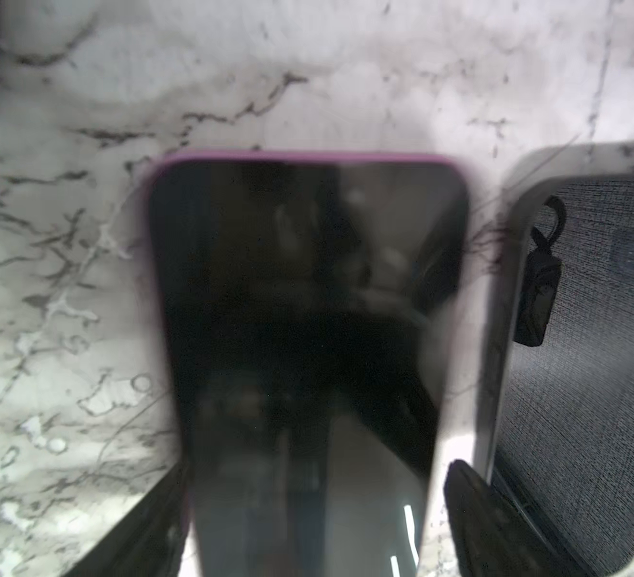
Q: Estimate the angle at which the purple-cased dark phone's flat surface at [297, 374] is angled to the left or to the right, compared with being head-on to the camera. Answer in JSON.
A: {"direction": "right", "degrees": 5}
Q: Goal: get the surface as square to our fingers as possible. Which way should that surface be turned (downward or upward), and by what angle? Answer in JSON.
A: {"turn": "down", "degrees": 9}
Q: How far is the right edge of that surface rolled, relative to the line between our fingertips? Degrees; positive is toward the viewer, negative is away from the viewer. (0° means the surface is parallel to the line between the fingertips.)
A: -7
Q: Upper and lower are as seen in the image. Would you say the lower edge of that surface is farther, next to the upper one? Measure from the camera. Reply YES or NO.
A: YES
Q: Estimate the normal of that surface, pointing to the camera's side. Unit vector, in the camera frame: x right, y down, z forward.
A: [0.13, 0.28, -0.95]
